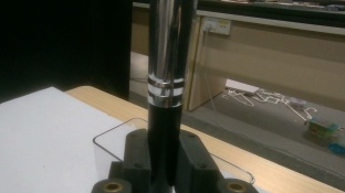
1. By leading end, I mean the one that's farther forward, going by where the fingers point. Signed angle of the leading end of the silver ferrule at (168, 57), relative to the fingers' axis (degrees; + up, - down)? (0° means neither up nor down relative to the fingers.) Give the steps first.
Ends: lower (165, 107); upper (171, 0)
Axis, upper to lower (right, down, forward): x=-0.06, y=0.91, z=0.40
Fingers: x=-0.14, y=-0.15, z=0.98
Result: -75
